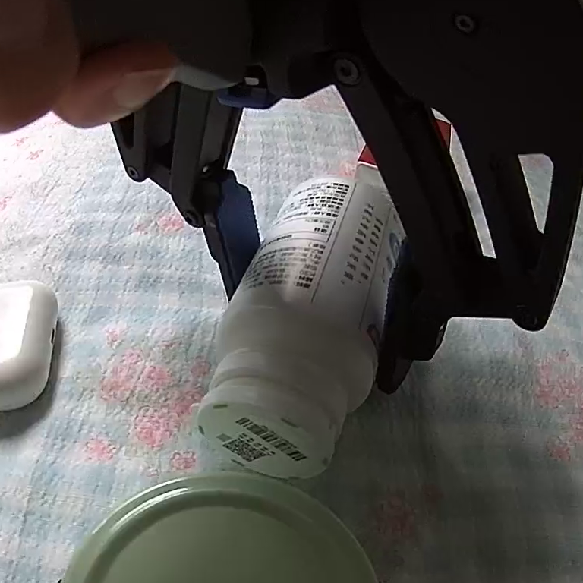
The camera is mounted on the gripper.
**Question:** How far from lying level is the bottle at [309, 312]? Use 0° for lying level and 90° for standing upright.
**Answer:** 8°.

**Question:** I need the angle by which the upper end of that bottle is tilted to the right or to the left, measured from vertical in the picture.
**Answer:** To the right by 19°.

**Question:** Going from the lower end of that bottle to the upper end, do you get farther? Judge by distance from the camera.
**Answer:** Yes.

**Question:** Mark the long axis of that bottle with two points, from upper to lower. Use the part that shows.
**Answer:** [362, 157] and [252, 469]

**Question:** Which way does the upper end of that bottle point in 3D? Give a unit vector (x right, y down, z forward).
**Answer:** (0.29, -0.73, 0.62)

